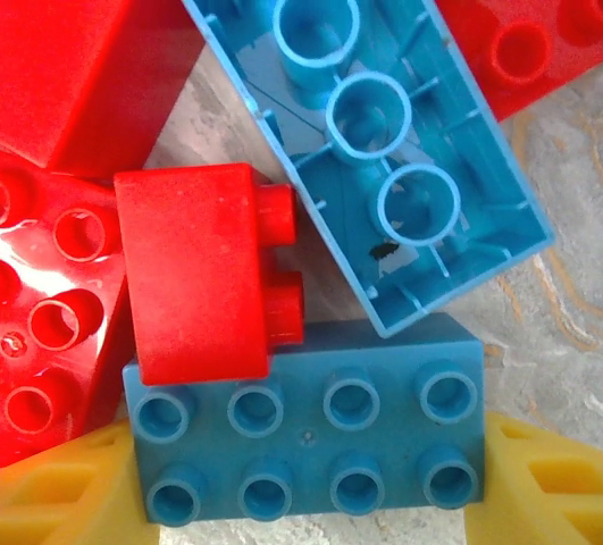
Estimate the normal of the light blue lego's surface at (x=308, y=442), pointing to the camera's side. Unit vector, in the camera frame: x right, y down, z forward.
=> x=-0.01, y=0.13, z=-0.99
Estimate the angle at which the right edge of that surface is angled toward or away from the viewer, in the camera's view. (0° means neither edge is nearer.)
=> 0 deg
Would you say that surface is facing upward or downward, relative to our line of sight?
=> Down
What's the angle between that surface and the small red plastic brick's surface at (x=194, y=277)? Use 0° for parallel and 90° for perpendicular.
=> 1 deg
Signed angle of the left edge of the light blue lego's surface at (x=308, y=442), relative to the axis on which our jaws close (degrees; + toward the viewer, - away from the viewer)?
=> 0
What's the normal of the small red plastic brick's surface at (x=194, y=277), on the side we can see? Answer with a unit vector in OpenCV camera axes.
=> x=-0.01, y=0.16, z=-0.99
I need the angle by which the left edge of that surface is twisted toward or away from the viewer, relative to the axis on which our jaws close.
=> 0 deg
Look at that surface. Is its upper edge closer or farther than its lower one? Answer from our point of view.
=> Closer
